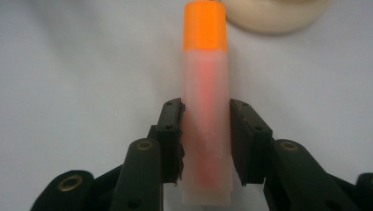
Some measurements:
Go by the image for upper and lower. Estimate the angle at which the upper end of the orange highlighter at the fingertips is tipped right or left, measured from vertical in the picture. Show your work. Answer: Ends: upper (202, 1); lower (208, 205)
Result: 2 deg left
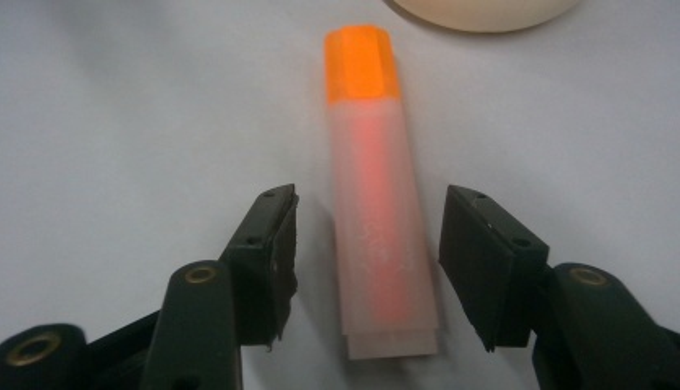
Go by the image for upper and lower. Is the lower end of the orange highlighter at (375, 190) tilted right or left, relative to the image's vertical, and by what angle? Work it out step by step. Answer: Ends: lower (395, 356); upper (354, 25)
Result: 7 deg right
